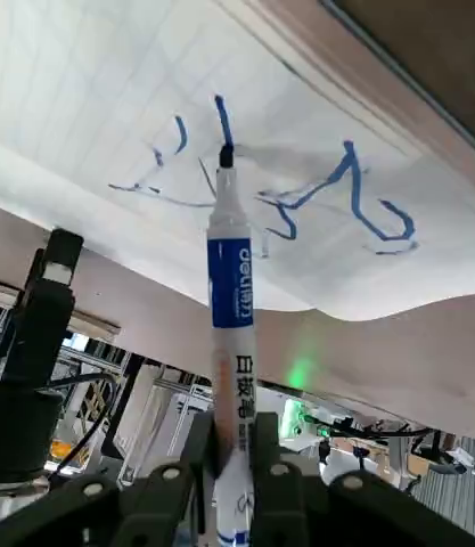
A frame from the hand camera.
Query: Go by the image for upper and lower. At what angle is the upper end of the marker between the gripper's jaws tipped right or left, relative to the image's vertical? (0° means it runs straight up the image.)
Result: 2 deg left
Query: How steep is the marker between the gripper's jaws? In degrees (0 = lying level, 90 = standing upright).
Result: 62 deg
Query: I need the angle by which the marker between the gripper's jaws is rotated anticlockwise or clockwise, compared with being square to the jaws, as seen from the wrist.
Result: 1 deg anticlockwise
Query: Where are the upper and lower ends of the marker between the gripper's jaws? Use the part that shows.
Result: x=225, y=143 and x=237, y=545
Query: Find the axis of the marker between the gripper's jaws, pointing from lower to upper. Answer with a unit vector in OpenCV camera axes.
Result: [-0.03, -1.00, -0.06]
